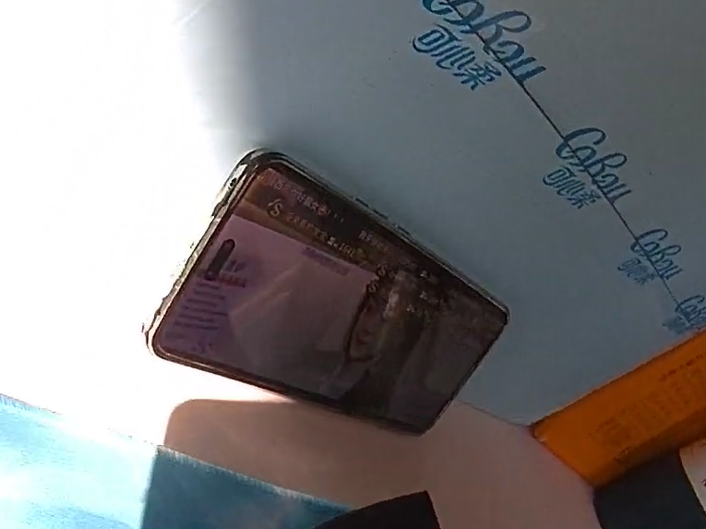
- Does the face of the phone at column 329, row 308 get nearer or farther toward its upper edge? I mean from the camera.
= Nearer.
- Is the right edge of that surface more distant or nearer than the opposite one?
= More distant.
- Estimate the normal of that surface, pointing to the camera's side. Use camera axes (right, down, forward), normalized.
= [0.54, 0.42, -0.73]
